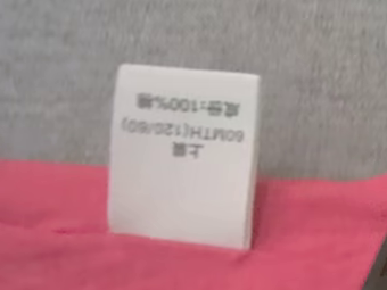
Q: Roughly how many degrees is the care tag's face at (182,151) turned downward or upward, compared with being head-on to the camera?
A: downward by 13 deg
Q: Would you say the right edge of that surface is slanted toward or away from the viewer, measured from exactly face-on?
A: toward the viewer
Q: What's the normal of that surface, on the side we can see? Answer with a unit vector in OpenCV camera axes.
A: [-0.45, 0.19, -0.87]
